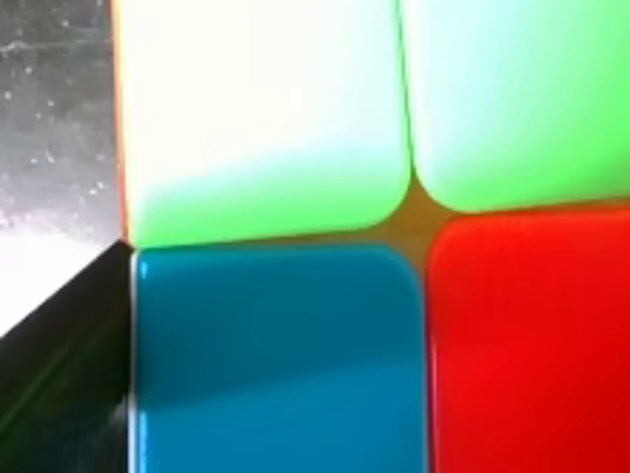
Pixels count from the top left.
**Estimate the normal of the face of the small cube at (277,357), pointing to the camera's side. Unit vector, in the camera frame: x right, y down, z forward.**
(-0.07, 0.17, -0.98)

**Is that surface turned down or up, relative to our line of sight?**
Down

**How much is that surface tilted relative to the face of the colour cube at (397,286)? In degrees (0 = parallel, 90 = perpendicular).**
3 deg

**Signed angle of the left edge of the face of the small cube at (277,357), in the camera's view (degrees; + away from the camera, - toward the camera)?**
6

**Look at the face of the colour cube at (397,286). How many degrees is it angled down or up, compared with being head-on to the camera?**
Down by 9 deg

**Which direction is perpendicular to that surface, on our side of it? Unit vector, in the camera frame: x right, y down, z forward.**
(-0.05, 0.11, -0.99)

